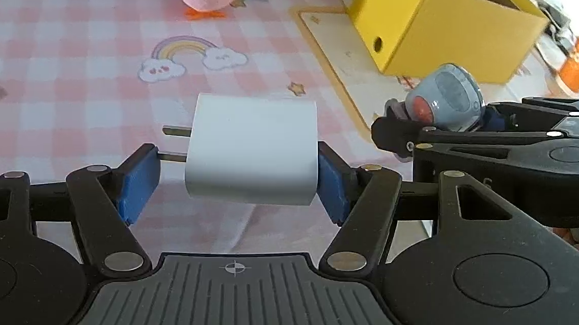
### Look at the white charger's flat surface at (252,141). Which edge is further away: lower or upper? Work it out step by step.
Normal (right, down, forward): [0.12, -0.43, -0.90]
Result: Upper.

